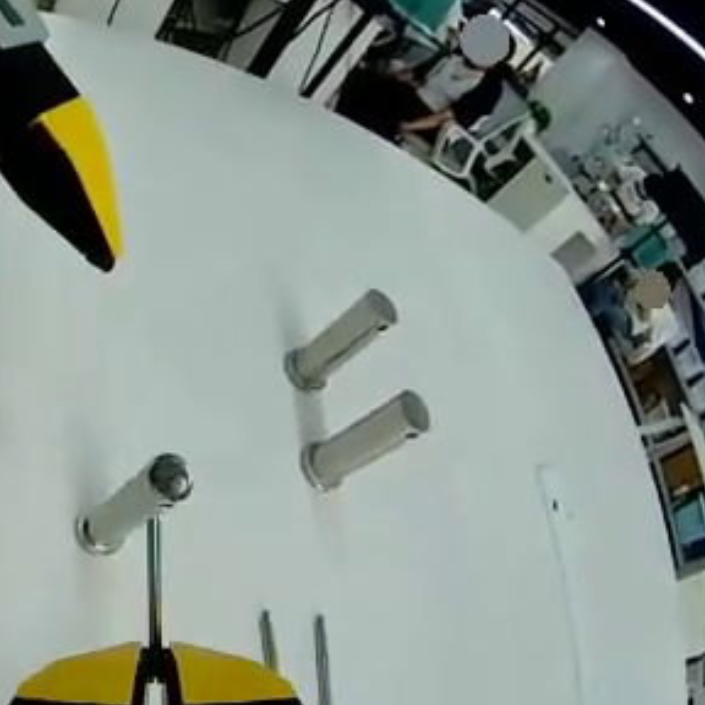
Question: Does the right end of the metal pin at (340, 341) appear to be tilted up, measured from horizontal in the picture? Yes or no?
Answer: yes

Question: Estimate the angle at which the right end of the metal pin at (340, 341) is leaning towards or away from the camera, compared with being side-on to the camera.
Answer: towards by 34 deg

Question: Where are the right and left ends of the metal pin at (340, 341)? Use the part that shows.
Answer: (390, 300) and (290, 381)

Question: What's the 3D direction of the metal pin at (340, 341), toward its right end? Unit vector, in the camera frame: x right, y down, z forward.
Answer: (0.67, -0.50, -0.54)

